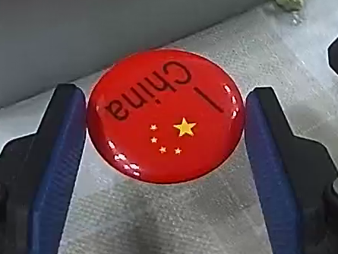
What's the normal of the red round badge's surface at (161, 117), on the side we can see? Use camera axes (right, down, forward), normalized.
(0.00, -0.41, -0.91)

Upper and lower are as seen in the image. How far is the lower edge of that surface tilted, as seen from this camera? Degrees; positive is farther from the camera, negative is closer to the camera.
-25

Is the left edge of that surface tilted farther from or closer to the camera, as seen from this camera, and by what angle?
1 degree farther

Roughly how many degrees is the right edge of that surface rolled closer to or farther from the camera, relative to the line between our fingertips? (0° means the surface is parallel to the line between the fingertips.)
2 degrees closer

